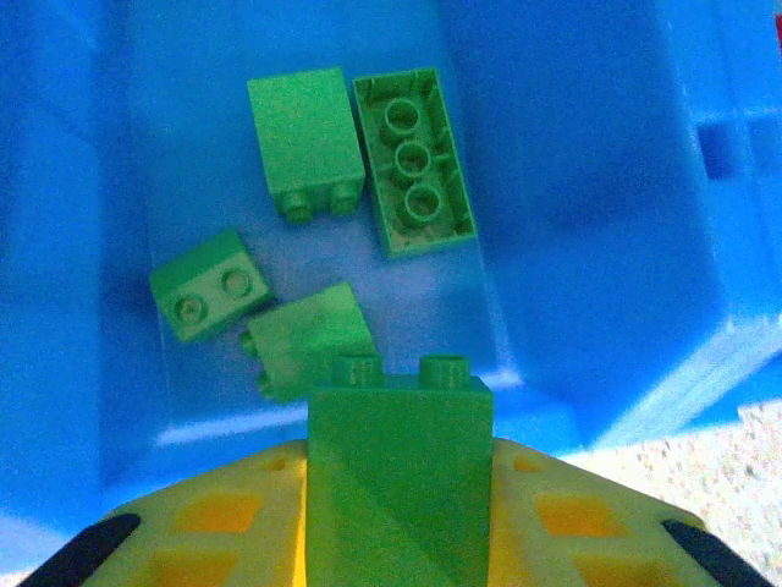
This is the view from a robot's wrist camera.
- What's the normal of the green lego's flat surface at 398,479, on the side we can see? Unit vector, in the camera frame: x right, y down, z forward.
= x=-0.01, y=0.00, z=-1.00
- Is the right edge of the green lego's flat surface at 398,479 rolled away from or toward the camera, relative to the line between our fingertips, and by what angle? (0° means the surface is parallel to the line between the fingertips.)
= 0°
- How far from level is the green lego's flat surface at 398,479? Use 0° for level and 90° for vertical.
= 10°
